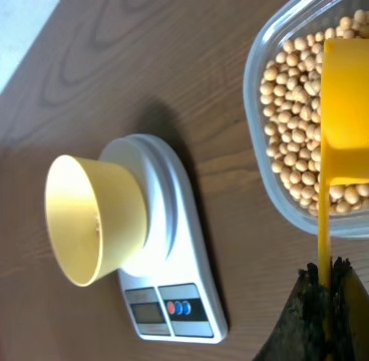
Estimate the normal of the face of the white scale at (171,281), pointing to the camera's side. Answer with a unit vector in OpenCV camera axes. [-0.79, 0.20, -0.58]
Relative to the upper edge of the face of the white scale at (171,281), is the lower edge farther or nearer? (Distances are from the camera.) Farther.
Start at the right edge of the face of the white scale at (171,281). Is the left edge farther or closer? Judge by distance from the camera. Farther.
